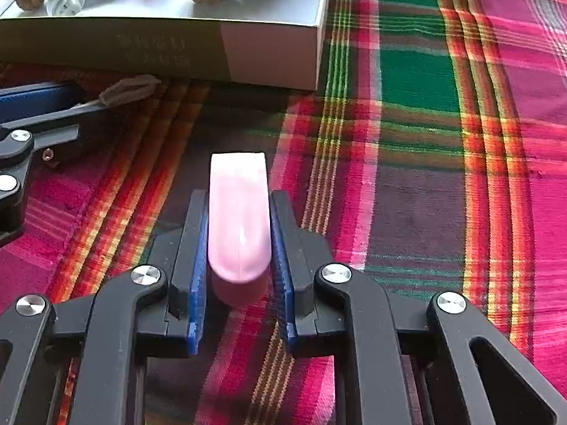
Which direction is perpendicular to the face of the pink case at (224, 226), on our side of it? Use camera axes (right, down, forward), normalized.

(0.00, -0.46, -0.89)

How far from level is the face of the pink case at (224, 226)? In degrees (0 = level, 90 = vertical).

5 degrees

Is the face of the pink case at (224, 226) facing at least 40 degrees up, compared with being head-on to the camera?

no

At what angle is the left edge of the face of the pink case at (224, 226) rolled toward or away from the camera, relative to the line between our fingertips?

away by 6 degrees

